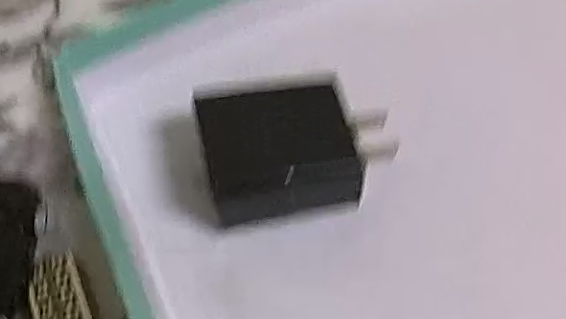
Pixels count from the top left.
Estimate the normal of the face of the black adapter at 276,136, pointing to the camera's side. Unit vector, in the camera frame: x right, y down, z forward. [0.01, -0.54, -0.84]
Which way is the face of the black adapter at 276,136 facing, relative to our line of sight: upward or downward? Up.
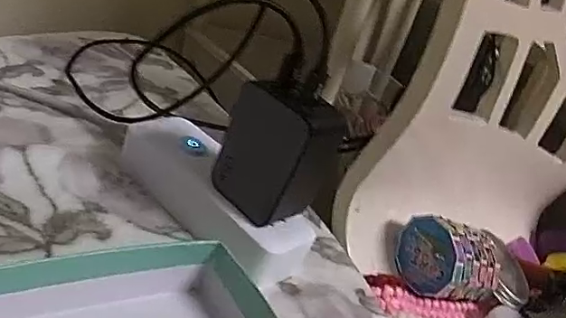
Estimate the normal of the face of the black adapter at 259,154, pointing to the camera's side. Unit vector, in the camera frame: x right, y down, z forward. [-0.54, 0.17, -0.82]
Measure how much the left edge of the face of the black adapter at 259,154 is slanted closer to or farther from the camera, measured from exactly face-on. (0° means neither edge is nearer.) Farther by 36 deg.
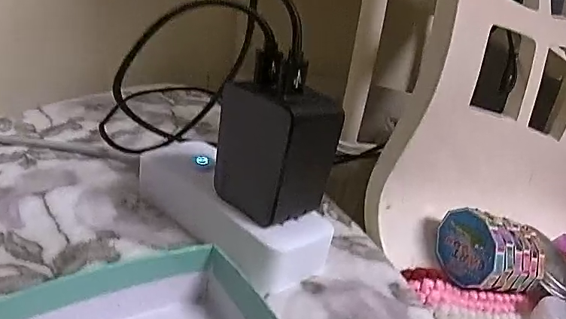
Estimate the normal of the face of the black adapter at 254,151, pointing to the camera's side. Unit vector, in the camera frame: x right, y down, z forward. [-0.64, 0.20, -0.74]
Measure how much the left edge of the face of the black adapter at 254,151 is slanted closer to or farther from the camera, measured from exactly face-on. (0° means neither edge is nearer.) Farther by 43 deg.
